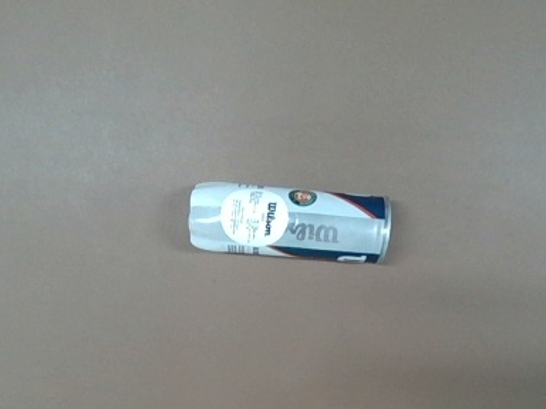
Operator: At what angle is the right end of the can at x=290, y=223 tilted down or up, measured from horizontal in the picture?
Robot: 4° down.
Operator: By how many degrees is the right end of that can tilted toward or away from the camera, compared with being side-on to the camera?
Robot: 0°.
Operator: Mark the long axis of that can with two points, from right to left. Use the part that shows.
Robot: x=390, y=231 and x=189, y=216
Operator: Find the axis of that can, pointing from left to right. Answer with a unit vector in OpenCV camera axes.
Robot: (1.00, 0.07, -0.03)
